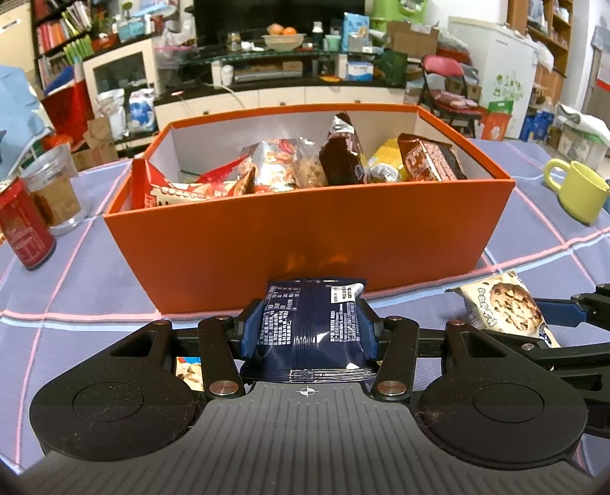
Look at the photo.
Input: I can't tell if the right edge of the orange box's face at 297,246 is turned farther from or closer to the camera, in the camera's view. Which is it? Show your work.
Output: Normal (right, down, forward): (0.15, 0.70, -0.70)
Result: farther
